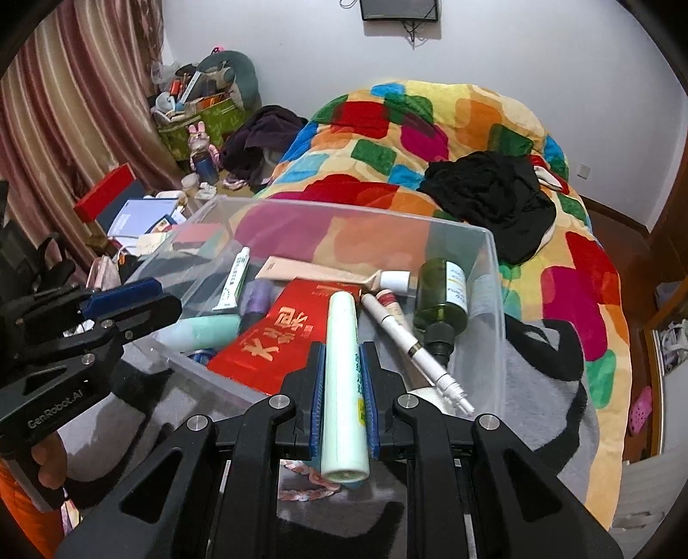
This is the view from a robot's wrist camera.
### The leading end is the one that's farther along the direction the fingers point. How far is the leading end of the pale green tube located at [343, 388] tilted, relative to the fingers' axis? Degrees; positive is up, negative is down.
15

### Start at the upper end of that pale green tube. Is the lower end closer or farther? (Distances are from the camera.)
Closer

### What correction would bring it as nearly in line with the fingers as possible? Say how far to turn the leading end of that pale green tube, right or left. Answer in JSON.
{"turn": "none", "degrees": 0}

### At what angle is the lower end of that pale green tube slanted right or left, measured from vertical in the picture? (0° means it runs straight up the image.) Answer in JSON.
{"direction": "right", "degrees": 1}

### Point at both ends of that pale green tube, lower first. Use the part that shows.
[344, 482] and [341, 291]

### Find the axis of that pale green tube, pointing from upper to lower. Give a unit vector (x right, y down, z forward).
(0.02, 0.48, -0.88)

